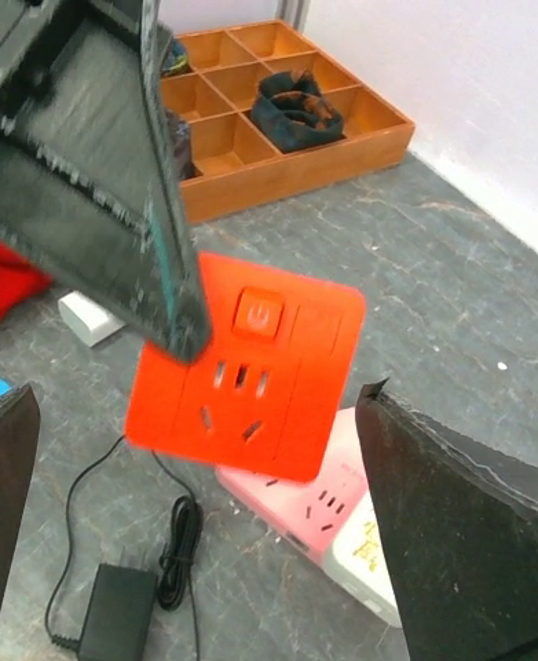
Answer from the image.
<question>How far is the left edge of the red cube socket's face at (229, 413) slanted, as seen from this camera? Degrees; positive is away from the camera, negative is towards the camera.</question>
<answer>-2</answer>
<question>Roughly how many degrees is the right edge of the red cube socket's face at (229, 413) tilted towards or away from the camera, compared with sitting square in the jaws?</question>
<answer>0 deg</answer>
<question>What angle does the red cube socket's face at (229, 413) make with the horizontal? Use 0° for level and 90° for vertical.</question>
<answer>47 deg</answer>
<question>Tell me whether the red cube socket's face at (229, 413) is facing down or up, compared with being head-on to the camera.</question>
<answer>down</answer>
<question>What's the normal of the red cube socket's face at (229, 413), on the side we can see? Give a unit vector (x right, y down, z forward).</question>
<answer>(0.11, 0.12, -0.99)</answer>
